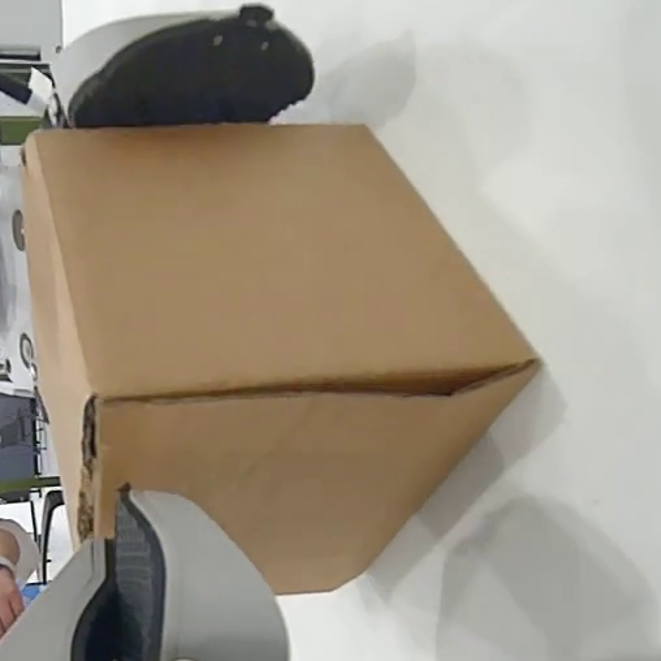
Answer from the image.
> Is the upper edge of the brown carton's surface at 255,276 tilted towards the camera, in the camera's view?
No
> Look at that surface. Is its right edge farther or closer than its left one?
Farther
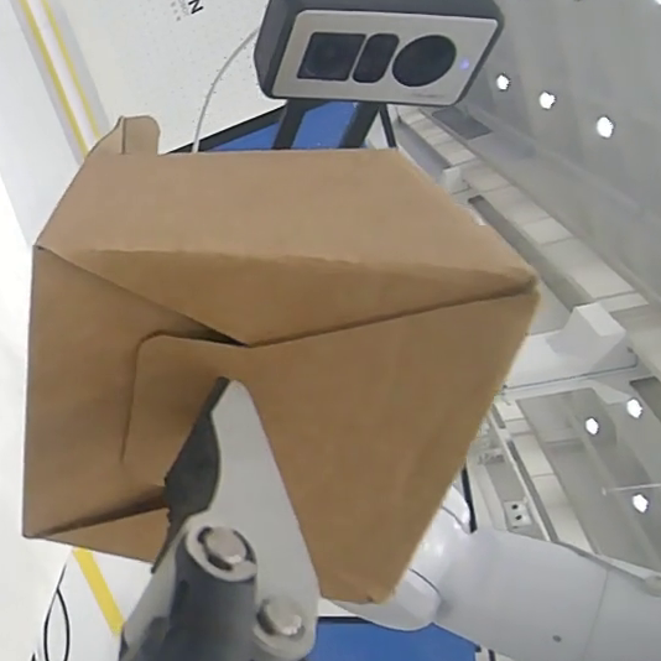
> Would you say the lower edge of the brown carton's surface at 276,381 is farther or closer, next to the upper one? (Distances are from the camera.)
Farther
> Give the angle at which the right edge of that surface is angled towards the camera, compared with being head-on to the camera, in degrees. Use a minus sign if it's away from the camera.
-5
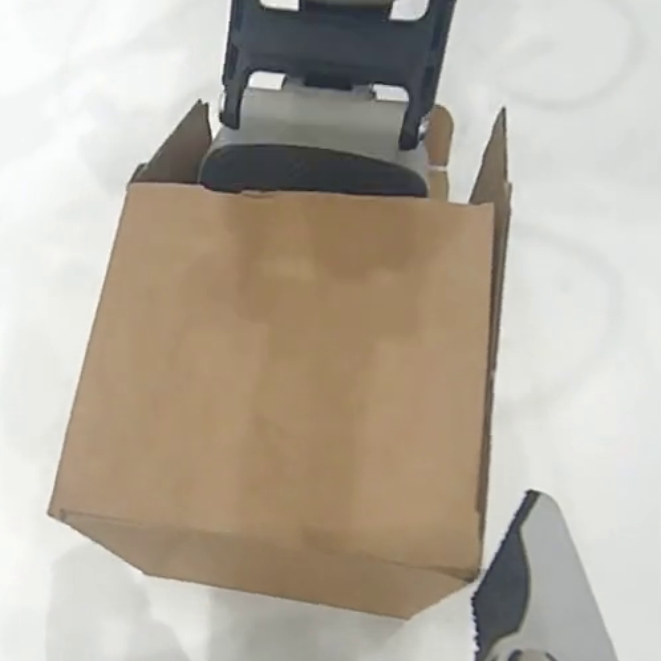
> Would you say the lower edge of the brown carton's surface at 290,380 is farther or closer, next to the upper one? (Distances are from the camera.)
Closer
